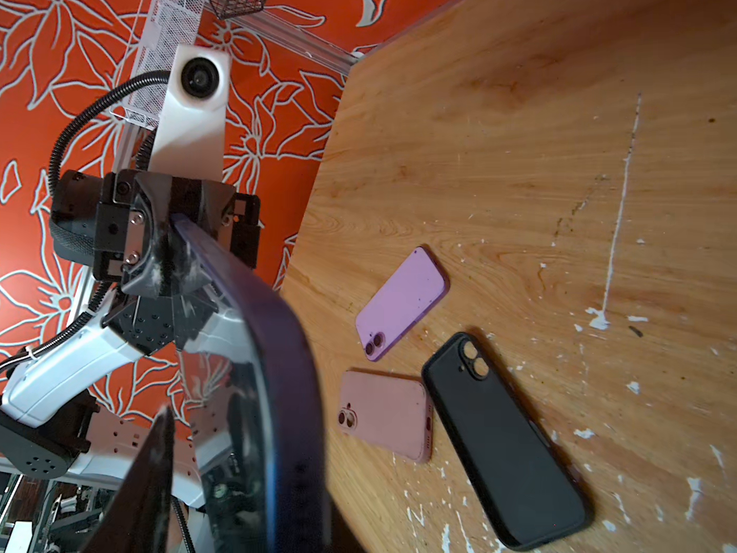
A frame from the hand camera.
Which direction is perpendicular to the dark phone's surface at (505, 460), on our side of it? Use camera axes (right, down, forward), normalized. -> x=-0.79, y=-0.23, z=-0.57
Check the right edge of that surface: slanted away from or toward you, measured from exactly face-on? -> toward
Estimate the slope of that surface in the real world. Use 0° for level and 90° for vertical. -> 2 degrees
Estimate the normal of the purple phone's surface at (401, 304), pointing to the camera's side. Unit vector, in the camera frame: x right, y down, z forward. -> x=-0.77, y=-0.25, z=-0.59
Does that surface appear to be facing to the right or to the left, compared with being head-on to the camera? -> left
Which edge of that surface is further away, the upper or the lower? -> upper
